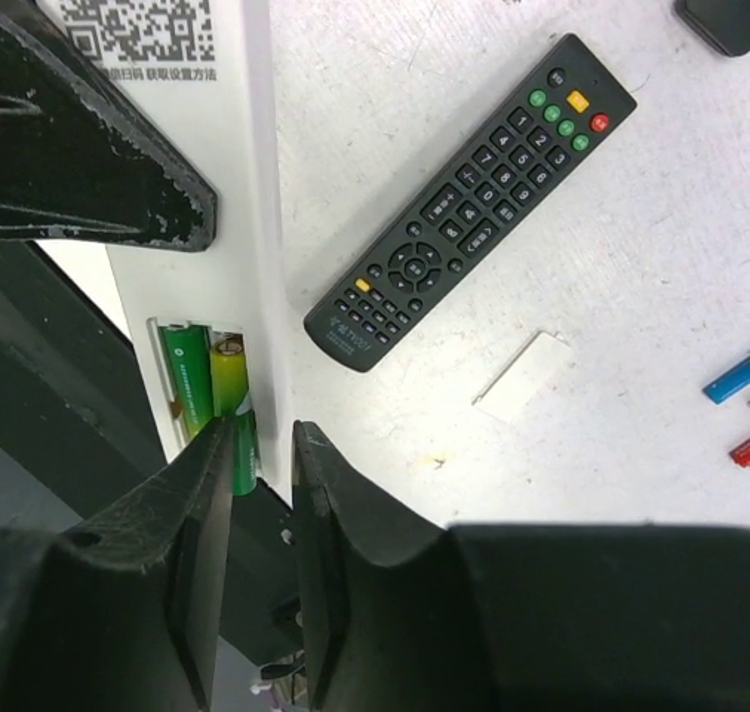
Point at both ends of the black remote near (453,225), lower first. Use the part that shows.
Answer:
(327,354) and (608,65)
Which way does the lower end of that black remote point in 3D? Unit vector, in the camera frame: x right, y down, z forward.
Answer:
[-0.68, 0.68, 0.26]
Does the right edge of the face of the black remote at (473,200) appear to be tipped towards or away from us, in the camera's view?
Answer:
Away.
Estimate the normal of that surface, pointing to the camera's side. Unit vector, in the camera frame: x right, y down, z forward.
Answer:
[0.09, 0.44, -0.89]
